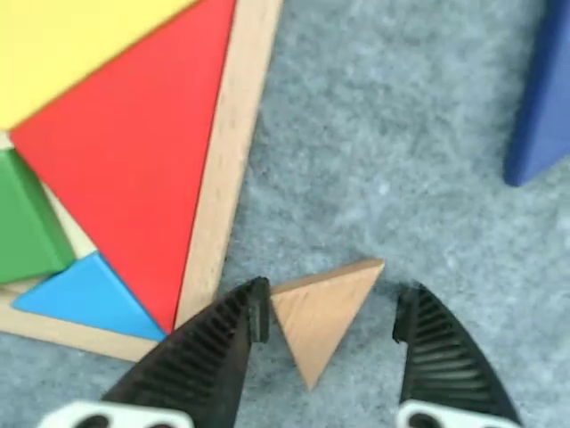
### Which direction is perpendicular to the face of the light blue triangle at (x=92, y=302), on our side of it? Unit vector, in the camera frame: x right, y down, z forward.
x=-0.04, y=0.34, z=-0.94

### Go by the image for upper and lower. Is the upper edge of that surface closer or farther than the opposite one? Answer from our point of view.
Closer

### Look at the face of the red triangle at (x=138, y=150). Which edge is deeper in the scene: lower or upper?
Lower

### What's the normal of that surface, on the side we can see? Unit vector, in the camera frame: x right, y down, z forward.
x=-0.03, y=0.33, z=-0.94

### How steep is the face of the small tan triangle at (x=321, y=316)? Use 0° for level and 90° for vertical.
3 degrees

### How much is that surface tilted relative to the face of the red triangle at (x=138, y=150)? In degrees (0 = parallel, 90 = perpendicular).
2 degrees

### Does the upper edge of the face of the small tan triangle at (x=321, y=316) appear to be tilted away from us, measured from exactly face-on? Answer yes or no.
No

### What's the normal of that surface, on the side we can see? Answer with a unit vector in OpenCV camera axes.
x=-0.02, y=0.35, z=-0.94

